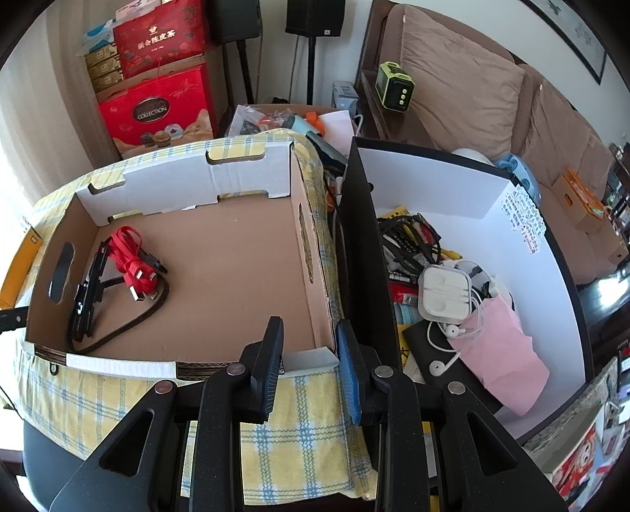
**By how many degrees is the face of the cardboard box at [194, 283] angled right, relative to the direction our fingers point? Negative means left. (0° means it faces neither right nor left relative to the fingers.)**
4

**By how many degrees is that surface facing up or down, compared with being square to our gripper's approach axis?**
45 degrees up

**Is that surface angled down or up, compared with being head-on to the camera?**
up

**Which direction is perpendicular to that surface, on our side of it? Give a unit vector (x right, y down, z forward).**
[0.07, -0.53, -0.85]

